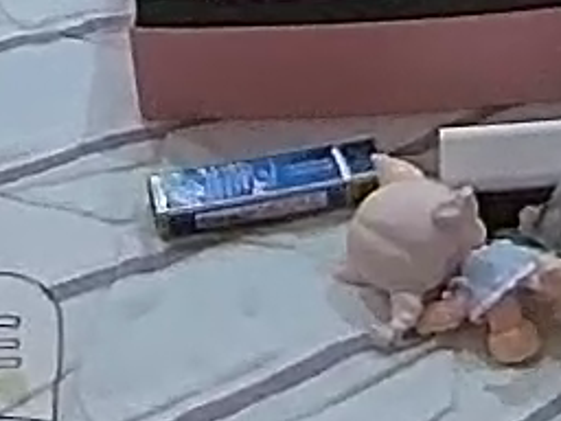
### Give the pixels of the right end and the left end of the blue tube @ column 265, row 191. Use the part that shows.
column 381, row 166 and column 148, row 211

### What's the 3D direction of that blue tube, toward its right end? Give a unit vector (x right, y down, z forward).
[0.97, -0.21, 0.13]

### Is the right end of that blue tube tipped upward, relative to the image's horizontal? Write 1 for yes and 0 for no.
1

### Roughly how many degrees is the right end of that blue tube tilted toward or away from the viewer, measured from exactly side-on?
Away by 7 deg

